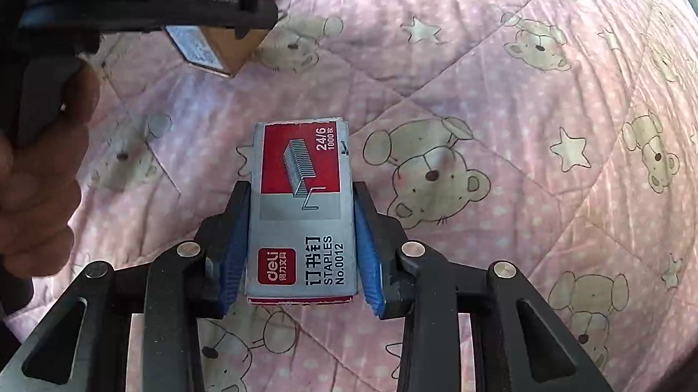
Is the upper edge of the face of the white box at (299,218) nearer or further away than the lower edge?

further away

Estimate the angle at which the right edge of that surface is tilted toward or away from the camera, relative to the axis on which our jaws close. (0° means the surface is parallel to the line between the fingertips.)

6 degrees toward the camera

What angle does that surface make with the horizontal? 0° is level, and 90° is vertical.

4 degrees

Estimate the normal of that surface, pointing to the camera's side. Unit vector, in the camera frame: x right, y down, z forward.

x=0.03, y=-0.32, z=-0.95

